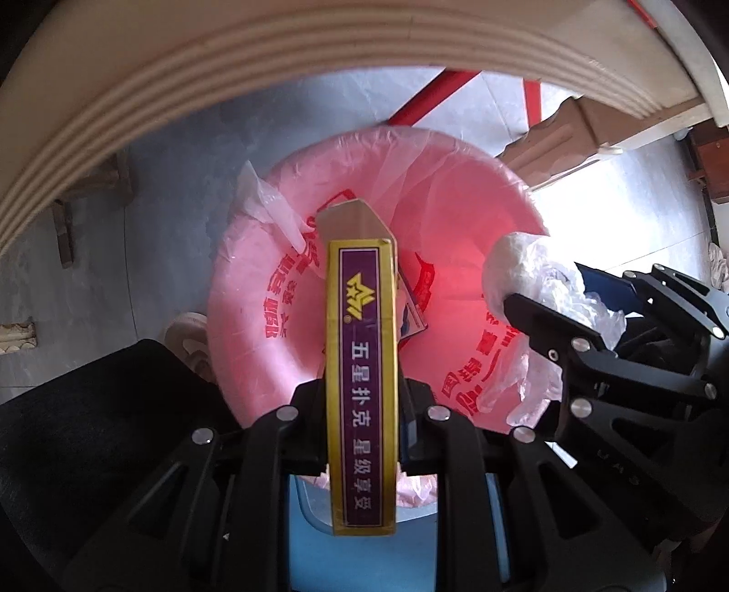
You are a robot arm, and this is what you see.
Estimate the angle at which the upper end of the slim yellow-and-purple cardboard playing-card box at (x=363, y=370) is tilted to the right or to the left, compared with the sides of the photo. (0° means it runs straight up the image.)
Left by 1°.
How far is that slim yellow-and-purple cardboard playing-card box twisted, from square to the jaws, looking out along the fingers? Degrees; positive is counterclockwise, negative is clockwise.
1
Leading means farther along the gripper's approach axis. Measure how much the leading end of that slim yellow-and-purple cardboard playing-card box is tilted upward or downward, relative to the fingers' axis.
Up by 62°.
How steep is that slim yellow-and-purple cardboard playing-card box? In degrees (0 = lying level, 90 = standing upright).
14°.
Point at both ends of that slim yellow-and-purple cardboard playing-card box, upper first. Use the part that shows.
(x=362, y=201) and (x=365, y=535)
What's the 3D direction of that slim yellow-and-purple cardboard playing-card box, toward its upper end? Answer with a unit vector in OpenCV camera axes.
x=-0.01, y=-0.98, z=0.22
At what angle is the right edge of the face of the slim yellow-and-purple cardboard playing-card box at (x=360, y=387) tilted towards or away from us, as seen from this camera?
Towards by 2°.
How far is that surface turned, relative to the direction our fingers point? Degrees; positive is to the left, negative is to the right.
2
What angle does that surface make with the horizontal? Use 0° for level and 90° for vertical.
15°.
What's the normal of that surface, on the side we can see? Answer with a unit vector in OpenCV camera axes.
x=-0.02, y=-0.21, z=-0.98
